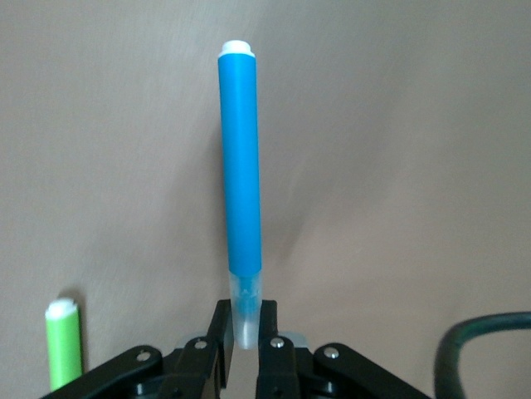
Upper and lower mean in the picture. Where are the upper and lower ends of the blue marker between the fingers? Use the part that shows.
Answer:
(x=237, y=41) and (x=247, y=348)
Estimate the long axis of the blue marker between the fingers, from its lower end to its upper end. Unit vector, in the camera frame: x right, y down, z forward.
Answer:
[-0.01, -0.97, -0.24]
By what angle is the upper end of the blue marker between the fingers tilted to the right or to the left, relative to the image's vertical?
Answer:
Left by 2 degrees
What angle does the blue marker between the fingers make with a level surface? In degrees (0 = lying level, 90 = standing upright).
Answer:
7 degrees
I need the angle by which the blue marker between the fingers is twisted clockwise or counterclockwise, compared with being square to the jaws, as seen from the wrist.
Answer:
0 degrees
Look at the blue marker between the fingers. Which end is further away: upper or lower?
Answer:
Lower
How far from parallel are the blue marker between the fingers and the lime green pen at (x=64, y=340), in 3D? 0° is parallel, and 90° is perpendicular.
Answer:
7 degrees
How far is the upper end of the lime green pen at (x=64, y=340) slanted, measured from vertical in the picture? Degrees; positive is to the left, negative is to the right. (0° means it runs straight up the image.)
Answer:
4
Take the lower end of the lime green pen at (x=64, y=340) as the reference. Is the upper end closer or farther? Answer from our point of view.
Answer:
Closer
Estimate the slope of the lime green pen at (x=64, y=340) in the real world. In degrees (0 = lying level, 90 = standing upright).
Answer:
1 degree
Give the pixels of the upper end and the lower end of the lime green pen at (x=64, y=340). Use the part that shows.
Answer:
(x=61, y=298) and (x=67, y=386)
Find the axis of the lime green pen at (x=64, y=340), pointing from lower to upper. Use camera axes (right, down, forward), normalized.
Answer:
[0.01, -0.99, -0.13]
